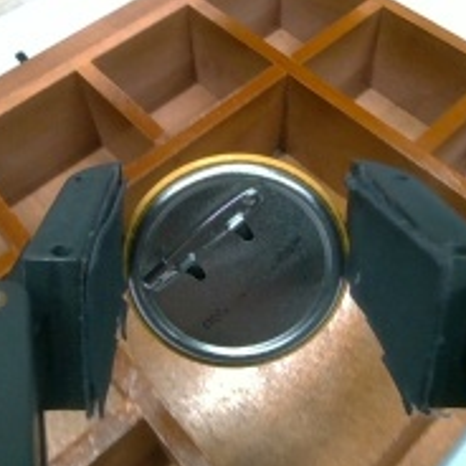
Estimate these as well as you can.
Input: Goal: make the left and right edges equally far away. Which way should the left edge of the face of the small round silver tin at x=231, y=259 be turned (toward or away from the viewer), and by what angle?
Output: Turn it 4 degrees away from the viewer.
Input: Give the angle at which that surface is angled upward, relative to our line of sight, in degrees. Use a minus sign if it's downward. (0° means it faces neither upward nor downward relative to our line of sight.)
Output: -14
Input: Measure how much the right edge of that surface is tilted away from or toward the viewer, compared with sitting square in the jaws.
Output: 2 degrees toward.
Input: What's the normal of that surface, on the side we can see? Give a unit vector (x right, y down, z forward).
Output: x=0.07, y=0.19, z=-0.98
